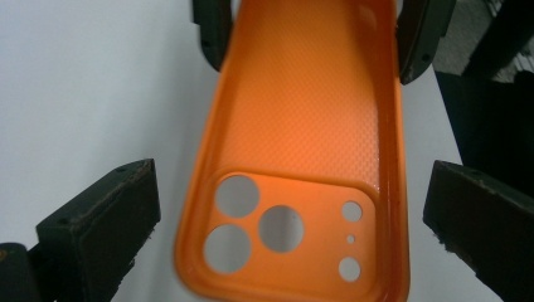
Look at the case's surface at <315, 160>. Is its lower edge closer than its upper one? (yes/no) yes
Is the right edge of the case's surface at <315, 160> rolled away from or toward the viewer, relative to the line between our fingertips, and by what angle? 1 degree toward the viewer
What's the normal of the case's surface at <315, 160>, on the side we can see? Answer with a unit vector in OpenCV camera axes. [-0.02, -0.41, -0.91]
